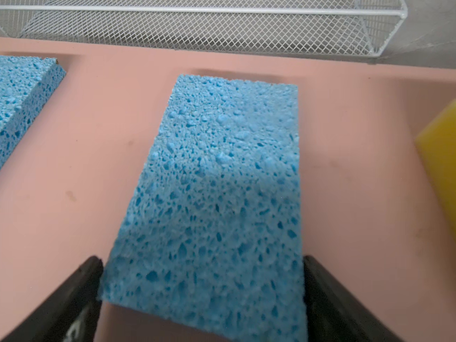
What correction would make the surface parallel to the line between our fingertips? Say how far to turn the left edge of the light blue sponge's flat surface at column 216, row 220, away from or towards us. Turn it towards us by 4°.
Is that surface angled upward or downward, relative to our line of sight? Up.
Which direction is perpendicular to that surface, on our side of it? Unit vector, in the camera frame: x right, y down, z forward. (0.02, -0.51, -0.86)
